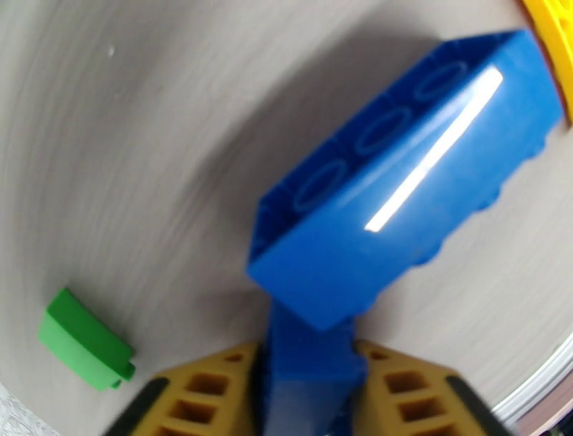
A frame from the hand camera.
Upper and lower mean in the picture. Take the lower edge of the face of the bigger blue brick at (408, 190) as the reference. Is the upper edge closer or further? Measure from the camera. closer
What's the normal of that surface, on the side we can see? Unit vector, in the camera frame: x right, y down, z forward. x=-0.02, y=0.39, z=-0.92
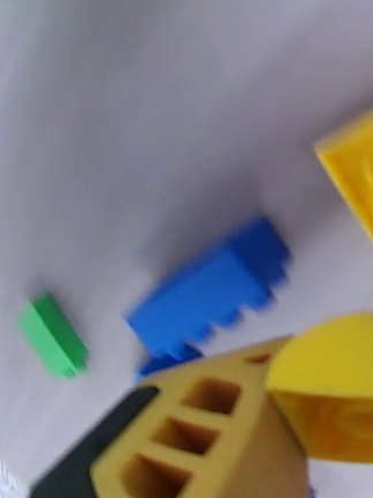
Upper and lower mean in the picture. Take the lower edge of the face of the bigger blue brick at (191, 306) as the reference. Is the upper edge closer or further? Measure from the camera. closer
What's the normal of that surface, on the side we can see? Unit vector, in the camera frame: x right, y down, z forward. x=-0.47, y=0.38, z=-0.80
